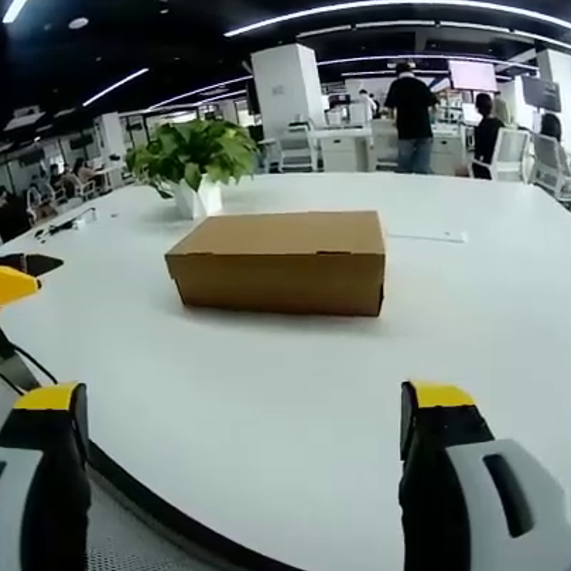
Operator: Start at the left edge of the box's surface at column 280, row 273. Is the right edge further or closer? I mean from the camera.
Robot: closer
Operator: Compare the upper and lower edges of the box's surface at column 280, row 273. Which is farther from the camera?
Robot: lower
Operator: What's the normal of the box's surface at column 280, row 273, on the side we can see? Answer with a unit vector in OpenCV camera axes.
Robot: (-0.23, 0.56, -0.80)
